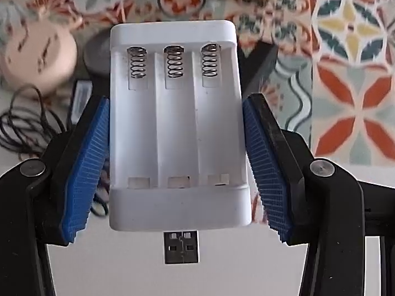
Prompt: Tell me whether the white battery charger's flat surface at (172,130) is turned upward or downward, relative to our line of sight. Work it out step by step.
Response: Normal (right, down, forward): [0.06, -0.16, -0.99]
Result: Upward.

